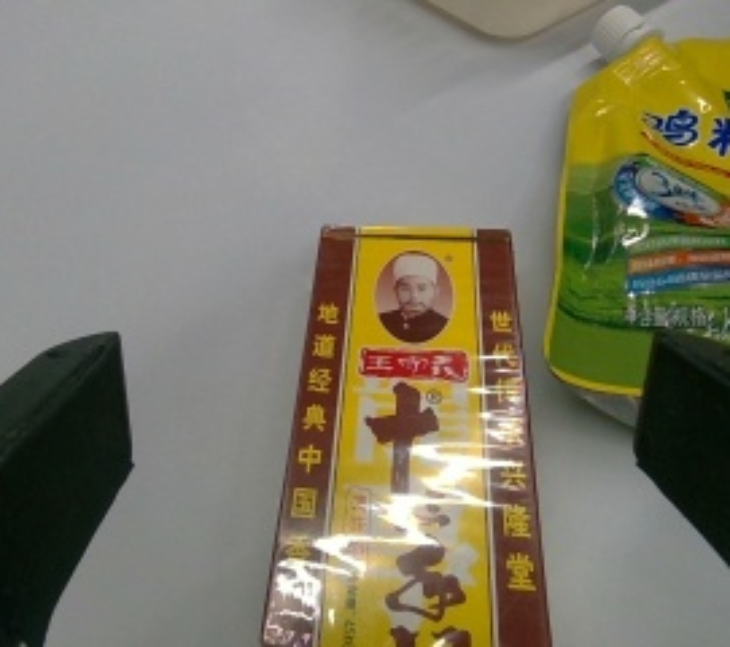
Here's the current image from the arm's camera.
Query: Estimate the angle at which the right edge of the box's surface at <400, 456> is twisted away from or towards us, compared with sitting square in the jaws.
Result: towards by 4 deg
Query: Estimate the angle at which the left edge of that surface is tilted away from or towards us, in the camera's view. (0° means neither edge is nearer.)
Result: towards by 3 deg
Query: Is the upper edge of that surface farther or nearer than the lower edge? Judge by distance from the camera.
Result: farther
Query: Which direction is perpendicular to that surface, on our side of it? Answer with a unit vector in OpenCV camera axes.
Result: x=-0.01, y=-0.58, z=-0.81
